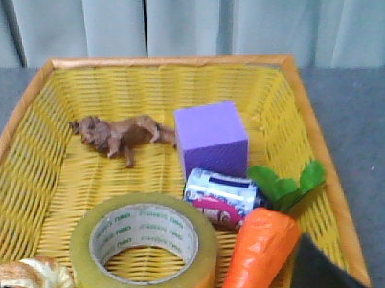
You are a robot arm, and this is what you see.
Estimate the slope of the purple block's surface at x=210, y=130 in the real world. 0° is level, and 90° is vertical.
7°.

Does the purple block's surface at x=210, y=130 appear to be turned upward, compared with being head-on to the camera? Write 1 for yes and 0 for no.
1

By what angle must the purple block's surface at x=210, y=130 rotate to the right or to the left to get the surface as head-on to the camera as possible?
Turn it right by 3°.

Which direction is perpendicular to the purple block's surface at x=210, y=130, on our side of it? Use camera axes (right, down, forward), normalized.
(-0.06, -0.74, -0.67)

